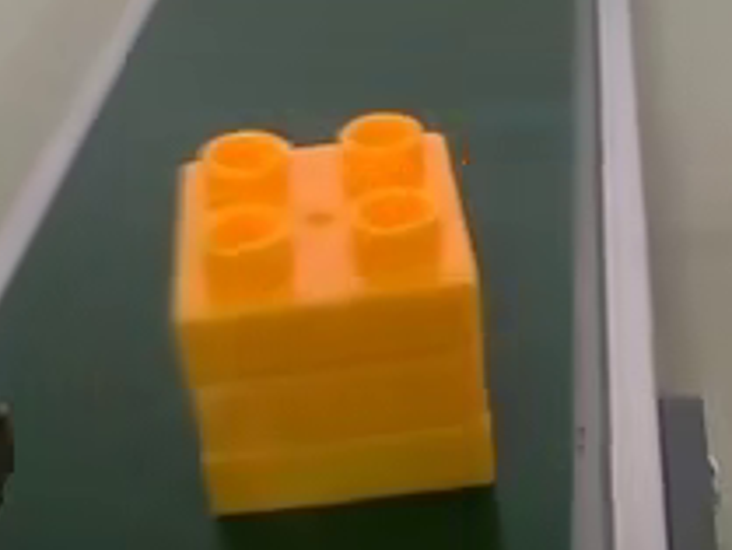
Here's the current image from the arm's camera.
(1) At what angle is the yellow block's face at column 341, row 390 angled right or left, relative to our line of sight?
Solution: Right by 2 deg.
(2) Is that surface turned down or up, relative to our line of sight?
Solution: Down.
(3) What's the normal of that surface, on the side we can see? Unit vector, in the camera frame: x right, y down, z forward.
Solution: [0.05, 0.51, -0.86]
